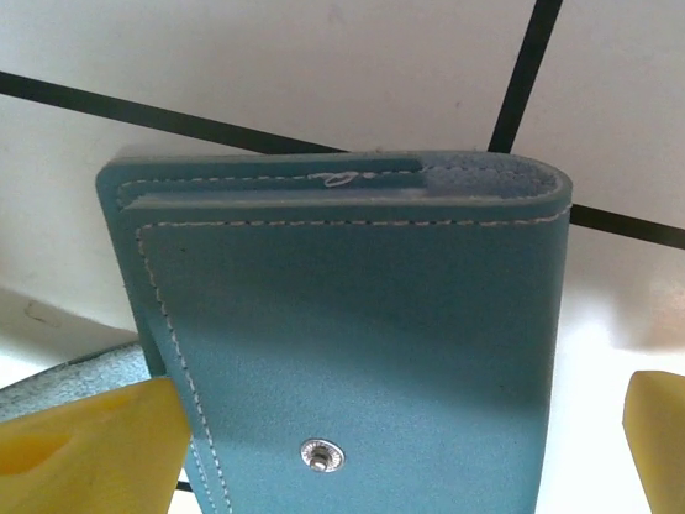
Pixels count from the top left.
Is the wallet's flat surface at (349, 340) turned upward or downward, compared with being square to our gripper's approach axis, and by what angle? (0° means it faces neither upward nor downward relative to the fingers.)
0°
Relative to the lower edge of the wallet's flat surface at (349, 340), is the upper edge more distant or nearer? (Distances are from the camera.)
nearer
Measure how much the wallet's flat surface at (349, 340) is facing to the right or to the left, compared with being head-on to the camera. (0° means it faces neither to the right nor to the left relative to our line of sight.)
11° left
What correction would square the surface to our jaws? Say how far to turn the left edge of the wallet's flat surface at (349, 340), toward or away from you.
turn it 4° toward me
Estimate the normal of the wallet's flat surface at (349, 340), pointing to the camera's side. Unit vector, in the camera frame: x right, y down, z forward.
[-0.17, 0.51, -0.84]
